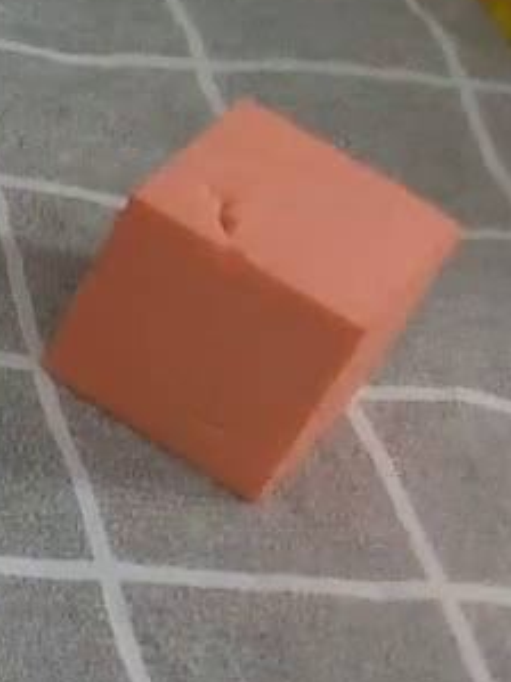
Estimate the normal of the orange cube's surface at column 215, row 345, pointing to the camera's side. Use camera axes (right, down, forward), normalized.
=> (-0.37, 0.40, -0.84)
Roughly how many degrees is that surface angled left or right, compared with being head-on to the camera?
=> Left by 25 degrees
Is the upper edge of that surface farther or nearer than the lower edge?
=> Nearer
